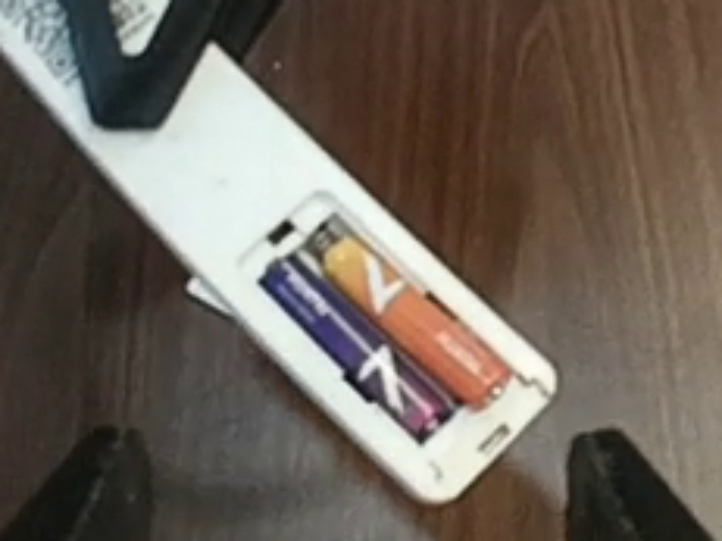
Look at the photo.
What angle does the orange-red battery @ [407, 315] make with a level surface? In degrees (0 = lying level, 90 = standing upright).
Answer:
11°
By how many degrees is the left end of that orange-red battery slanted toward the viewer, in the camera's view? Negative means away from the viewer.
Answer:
-9
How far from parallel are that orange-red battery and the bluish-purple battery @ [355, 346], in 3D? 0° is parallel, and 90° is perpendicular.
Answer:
2°
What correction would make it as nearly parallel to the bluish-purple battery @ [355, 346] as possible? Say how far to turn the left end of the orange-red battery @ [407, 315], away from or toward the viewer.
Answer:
turn it 1° toward the viewer
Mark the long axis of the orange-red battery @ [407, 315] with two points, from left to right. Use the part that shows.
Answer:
[319, 234] and [497, 394]
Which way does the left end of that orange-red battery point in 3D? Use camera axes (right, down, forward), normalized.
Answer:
x=-0.72, y=-0.67, z=0.21
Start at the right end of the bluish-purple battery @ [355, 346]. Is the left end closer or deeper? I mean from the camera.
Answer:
deeper
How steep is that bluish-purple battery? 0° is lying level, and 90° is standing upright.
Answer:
12°
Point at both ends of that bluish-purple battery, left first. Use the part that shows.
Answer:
[273, 264] and [439, 426]
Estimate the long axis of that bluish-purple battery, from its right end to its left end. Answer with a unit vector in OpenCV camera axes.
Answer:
x=-0.70, y=-0.69, z=0.19
